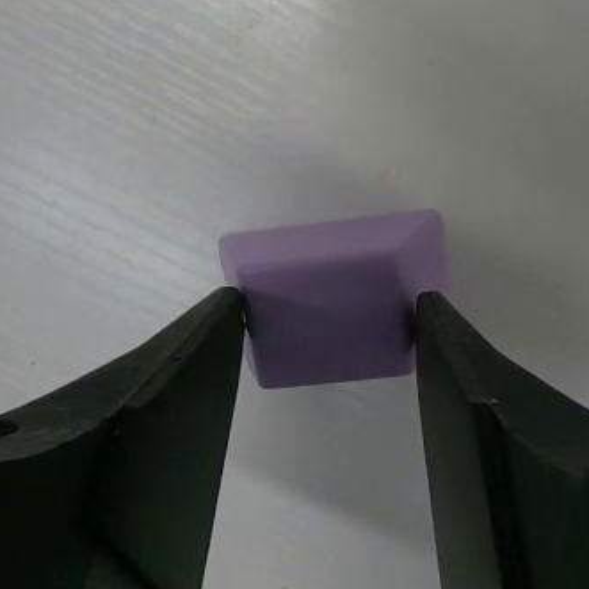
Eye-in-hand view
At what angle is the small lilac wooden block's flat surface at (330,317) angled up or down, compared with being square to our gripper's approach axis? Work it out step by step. Normal (right, down, forward): x=-0.11, y=0.48, z=-0.87
Fingers: x=0.06, y=-0.83, z=0.55
Result: 27° up
